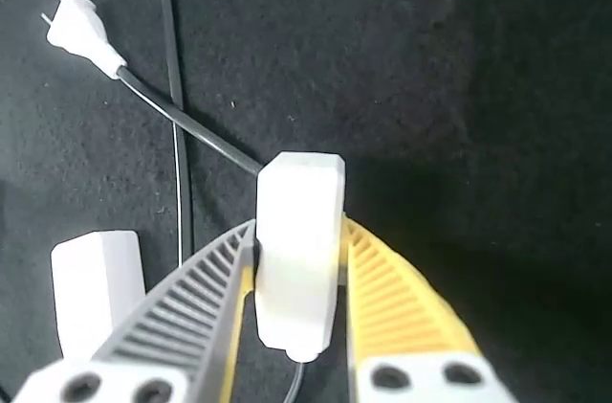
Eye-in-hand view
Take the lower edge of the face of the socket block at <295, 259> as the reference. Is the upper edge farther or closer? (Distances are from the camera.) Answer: Closer.
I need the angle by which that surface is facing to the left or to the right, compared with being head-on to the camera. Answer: To the left by 10 deg.
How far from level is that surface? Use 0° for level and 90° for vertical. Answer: 16 deg.
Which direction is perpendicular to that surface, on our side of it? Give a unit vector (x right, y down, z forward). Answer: [-0.14, 0.16, -0.98]
